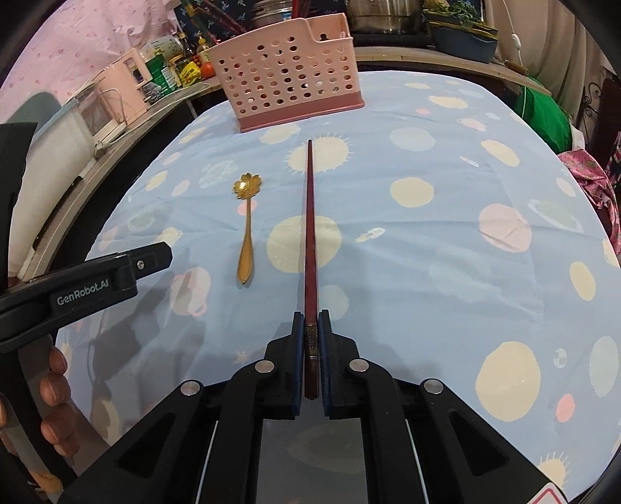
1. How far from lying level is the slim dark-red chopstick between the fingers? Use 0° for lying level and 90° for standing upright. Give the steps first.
Ends: lower <312, 400>; upper <309, 139>
Axis, upper to lower (right, down, forward): x=0.01, y=0.77, z=-0.63
Up: x=-0.23, y=-0.56, z=-0.79
Result: 4°
